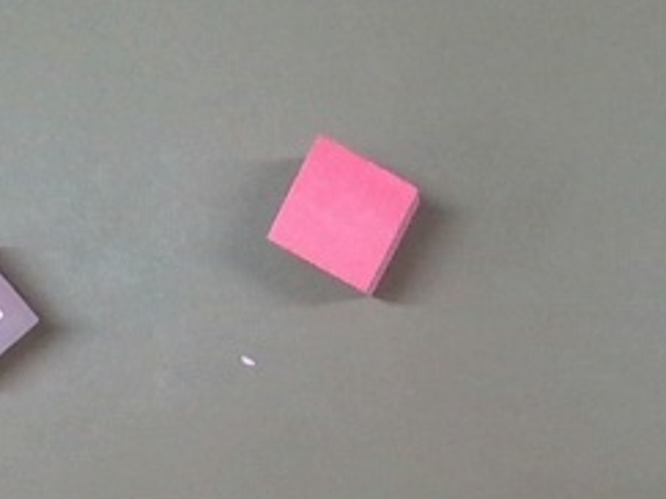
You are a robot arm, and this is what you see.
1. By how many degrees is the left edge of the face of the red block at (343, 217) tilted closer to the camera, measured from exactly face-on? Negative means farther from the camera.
-3
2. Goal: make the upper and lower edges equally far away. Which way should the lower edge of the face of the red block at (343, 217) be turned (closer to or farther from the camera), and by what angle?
turn it farther from the camera by 7 degrees
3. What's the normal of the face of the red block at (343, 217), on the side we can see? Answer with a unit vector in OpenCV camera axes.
[-0.07, -0.10, -0.99]
